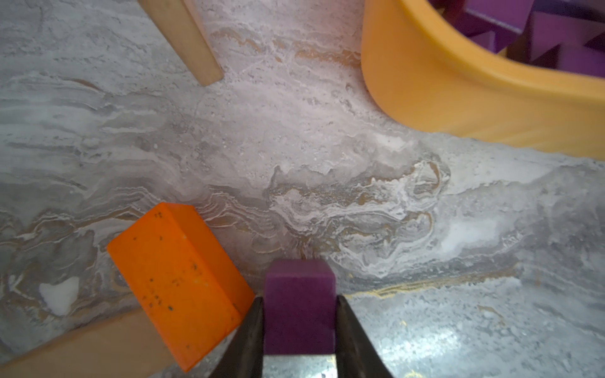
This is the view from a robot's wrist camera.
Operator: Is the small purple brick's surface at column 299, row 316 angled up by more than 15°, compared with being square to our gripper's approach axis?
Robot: yes
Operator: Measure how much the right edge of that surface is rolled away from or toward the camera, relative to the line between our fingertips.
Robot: 3° away
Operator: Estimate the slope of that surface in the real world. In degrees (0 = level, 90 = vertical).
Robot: 3°
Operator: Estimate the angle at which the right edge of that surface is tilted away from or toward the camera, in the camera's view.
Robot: 3° away
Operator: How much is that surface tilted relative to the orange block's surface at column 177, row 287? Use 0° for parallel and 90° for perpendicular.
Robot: 2°
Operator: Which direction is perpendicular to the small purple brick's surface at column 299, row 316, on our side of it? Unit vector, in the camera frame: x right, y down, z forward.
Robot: [0.06, -0.12, -0.99]
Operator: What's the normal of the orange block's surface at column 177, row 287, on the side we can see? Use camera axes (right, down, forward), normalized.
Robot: [0.02, -0.11, -0.99]
